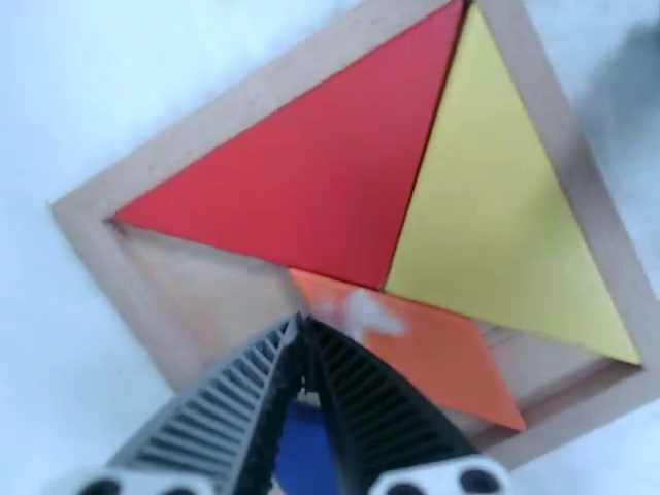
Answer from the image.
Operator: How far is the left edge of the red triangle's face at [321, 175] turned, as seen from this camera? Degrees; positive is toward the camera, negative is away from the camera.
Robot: -2
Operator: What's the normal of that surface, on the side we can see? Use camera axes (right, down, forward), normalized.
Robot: [-0.01, 0.19, -0.98]
